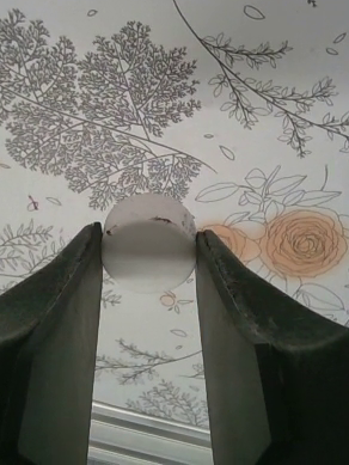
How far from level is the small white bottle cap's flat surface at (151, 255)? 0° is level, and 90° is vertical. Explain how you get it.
Normal (right, down, forward): (0.04, 0.54, -0.84)
Up: (-0.12, 0.56, -0.82)
Result: 9°
